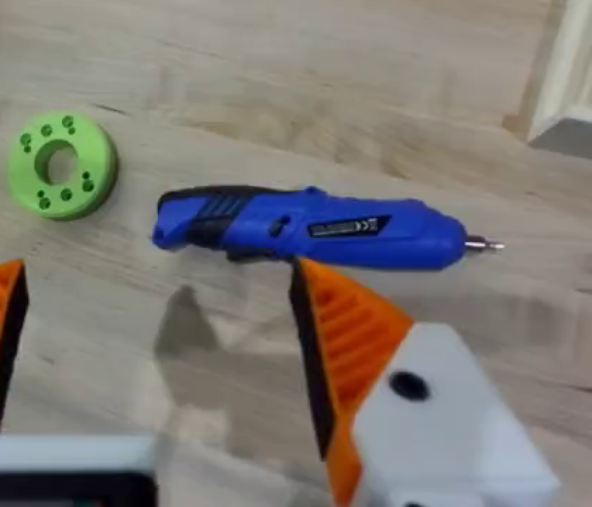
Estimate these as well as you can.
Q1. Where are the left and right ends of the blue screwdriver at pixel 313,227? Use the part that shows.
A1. 155,209 and 503,248

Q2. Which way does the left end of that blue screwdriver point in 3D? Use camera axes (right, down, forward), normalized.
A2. [-0.99, -0.13, 0.01]

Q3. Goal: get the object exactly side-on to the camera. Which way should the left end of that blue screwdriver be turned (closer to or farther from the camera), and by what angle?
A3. turn it 1° farther from the camera

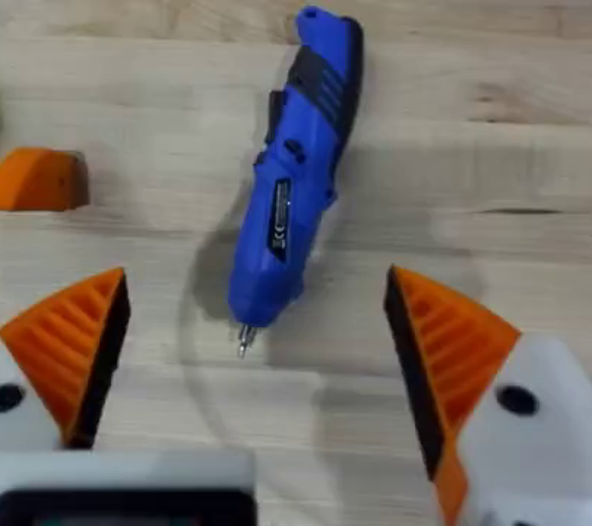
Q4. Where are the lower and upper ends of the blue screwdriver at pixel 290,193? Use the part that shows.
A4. 239,356 and 346,15

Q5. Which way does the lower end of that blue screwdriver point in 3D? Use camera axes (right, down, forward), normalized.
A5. [-0.30, 0.95, 0.02]

